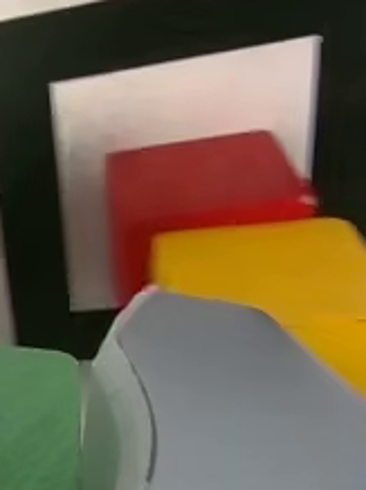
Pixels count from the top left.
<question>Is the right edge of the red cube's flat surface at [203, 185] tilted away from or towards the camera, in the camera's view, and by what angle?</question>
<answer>Towards by 5 deg.</answer>
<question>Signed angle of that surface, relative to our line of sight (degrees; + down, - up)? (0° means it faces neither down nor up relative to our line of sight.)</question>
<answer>-62</answer>
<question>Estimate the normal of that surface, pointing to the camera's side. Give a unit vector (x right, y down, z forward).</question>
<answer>(-0.04, -0.85, -0.52)</answer>
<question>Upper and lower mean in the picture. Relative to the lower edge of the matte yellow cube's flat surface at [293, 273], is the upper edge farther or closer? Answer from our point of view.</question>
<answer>Farther.</answer>
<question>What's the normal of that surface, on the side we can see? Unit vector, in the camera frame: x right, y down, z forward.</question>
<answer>(0.01, -0.86, -0.51)</answer>
